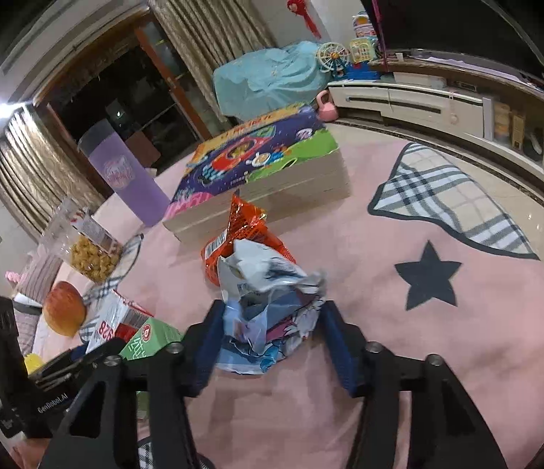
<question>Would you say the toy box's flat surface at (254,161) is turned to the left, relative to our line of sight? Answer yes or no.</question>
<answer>yes</answer>
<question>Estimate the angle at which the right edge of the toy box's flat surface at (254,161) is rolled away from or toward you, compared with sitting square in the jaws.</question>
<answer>23 degrees toward</answer>
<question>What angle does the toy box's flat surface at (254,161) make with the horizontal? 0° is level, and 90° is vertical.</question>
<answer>2 degrees</answer>
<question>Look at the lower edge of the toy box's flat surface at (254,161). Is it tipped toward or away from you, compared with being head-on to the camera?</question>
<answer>toward</answer>
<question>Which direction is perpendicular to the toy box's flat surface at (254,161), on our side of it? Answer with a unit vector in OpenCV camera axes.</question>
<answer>x=-0.39, y=-0.61, z=-0.69</answer>
